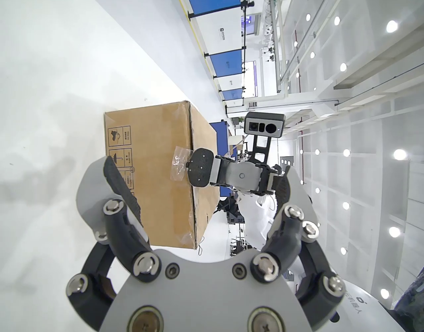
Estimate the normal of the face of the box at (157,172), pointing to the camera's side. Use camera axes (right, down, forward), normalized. x=-0.16, y=0.05, z=-0.99
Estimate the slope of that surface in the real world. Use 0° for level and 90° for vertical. 89 degrees
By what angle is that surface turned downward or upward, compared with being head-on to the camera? downward by 5 degrees
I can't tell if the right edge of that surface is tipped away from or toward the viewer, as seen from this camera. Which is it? toward the viewer
